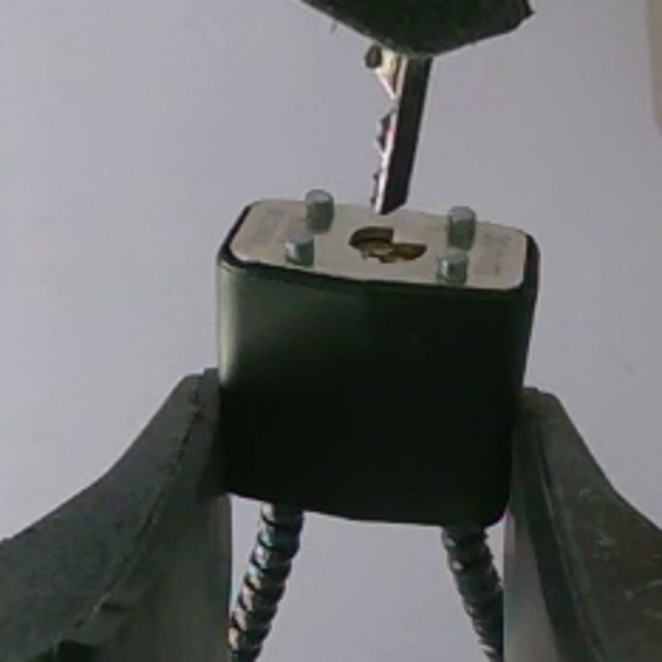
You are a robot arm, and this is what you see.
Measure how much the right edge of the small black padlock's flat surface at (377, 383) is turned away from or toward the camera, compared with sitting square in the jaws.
5 degrees toward the camera
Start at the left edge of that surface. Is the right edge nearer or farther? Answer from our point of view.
nearer
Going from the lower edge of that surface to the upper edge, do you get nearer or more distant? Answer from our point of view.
nearer
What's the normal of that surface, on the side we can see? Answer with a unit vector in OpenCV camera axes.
(-0.18, 0.41, -0.89)
